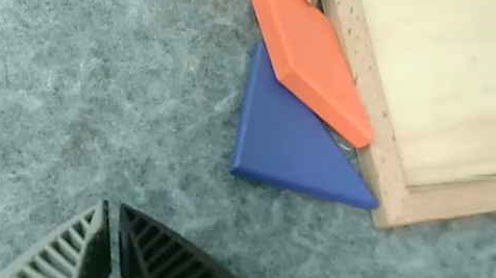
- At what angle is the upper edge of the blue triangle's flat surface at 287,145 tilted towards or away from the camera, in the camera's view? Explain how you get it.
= Normal (right, down, forward): x=0.37, y=-0.24, z=-0.90
Result: 15 degrees away from the camera
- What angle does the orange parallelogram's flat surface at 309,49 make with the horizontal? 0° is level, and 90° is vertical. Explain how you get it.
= Normal (right, down, forward): x=0.62, y=-0.42, z=-0.67
Up: x=0.26, y=-0.22, z=-0.94
Result: 28 degrees
